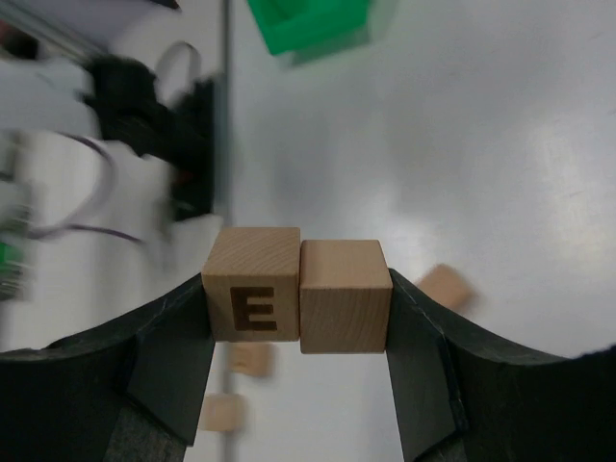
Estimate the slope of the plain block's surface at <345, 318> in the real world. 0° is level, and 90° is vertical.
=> 51 degrees
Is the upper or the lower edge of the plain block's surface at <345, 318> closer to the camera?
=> Upper
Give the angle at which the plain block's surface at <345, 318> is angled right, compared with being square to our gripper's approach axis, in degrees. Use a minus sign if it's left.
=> 4
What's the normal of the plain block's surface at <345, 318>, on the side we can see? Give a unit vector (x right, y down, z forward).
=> x=0.03, y=0.43, z=-0.90
